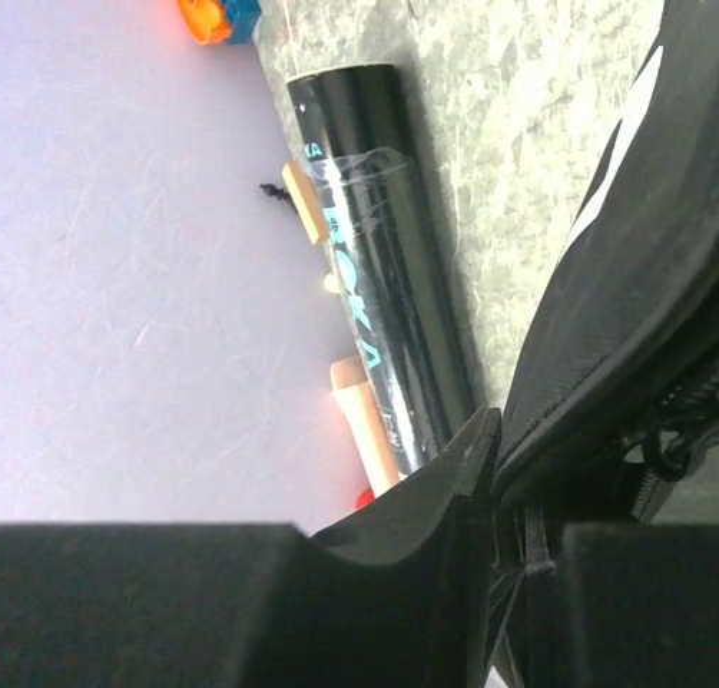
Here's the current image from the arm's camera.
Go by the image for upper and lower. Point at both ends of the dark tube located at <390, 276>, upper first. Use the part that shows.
<332, 69> and <443, 463>
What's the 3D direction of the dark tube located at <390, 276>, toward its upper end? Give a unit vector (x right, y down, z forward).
x=-0.28, y=-0.92, z=-0.28
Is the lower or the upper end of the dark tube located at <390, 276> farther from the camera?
lower
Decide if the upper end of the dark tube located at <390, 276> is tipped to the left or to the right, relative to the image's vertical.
left
